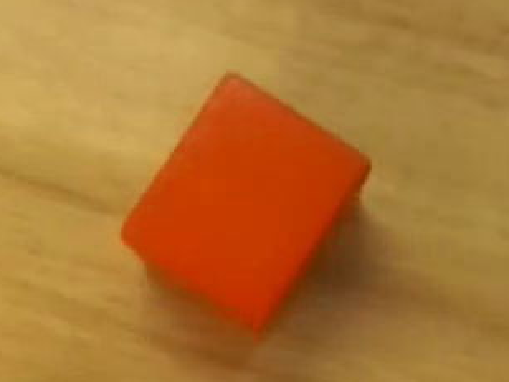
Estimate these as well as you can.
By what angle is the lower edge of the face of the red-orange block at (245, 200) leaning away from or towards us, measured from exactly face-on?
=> towards us by 10°
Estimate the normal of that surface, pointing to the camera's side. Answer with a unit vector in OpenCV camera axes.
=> [-0.04, -0.18, -0.98]
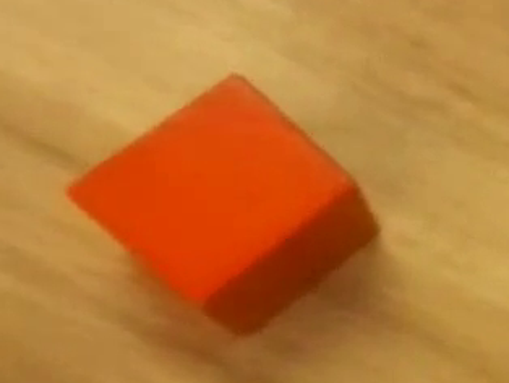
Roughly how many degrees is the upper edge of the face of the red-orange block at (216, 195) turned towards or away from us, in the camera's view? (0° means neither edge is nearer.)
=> away from us by 16°
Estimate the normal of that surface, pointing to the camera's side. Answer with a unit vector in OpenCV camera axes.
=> [-0.19, -0.27, -0.94]
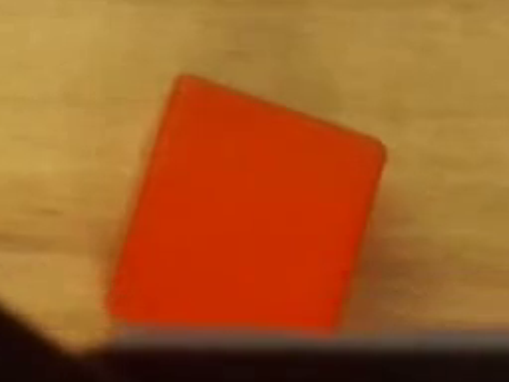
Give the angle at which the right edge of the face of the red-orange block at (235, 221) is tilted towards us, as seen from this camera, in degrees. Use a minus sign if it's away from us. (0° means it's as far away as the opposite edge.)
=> -4
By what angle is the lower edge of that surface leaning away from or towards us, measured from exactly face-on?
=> towards us by 2°
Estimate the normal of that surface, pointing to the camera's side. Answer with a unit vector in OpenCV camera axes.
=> [0.08, -0.05, -1.00]
